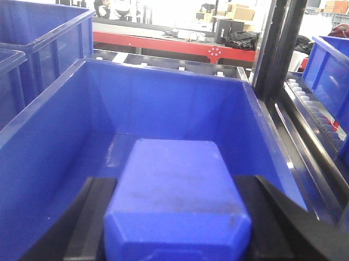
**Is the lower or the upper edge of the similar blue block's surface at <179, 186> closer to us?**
lower

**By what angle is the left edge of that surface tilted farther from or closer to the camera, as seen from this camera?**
closer by 6 deg

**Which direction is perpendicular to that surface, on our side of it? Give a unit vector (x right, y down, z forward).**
x=0.06, y=-0.91, z=-0.41

